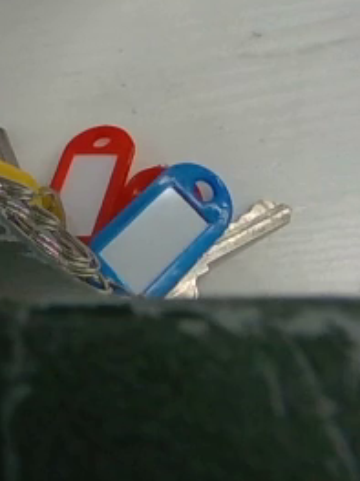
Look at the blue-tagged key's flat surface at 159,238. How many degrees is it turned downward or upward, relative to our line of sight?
up by 10°
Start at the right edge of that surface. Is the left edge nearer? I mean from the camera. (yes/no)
yes
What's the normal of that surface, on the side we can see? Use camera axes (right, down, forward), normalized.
x=0.27, y=-0.17, z=-0.95
